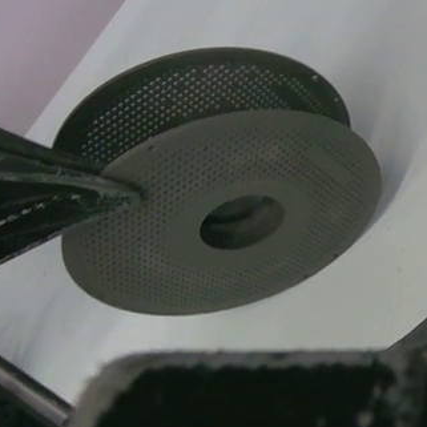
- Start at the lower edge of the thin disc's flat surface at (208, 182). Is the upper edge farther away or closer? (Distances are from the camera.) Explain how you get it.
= Normal (right, down, forward): (0.25, 0.71, -0.66)
Result: Closer
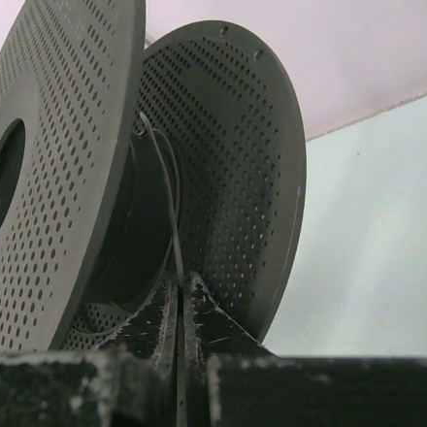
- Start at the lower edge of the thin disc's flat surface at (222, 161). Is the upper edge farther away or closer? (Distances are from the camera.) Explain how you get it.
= Normal (right, down, forward): (-0.72, -0.25, -0.65)
Result: Farther away
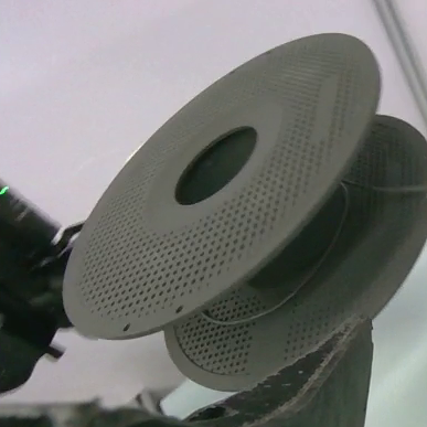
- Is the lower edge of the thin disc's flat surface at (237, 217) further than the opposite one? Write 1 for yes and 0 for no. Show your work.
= Normal (right, down, forward): (-0.70, -0.57, -0.44)
Result: 0
